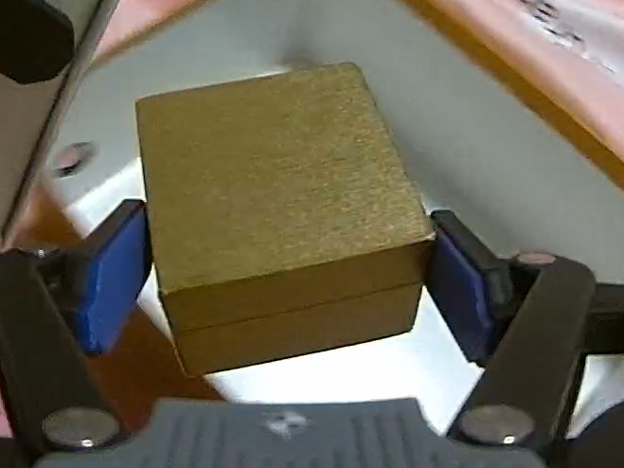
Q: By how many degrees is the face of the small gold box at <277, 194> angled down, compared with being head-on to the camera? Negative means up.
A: -38
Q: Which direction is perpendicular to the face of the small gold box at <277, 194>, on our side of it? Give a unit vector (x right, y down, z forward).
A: [-0.02, -0.57, -0.82]
